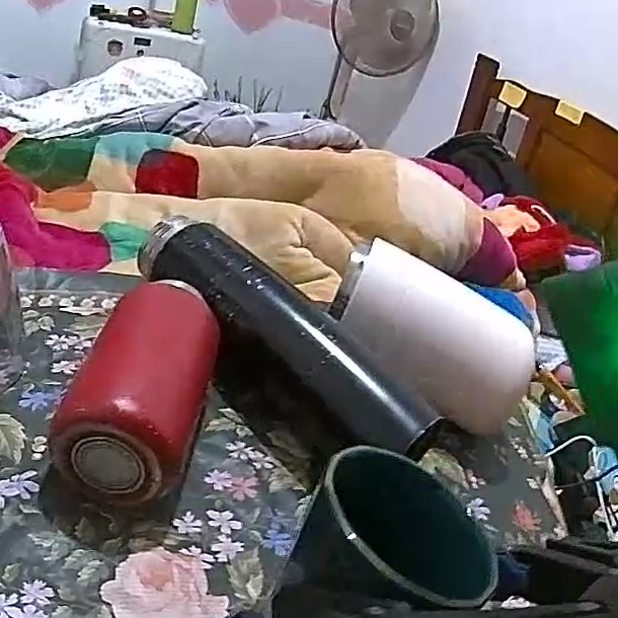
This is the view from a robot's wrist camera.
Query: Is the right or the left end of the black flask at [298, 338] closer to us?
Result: the right end
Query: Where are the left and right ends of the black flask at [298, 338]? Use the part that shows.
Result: [160, 224] and [424, 464]
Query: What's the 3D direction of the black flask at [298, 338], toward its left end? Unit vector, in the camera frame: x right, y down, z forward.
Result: (-0.71, -0.58, 0.41)
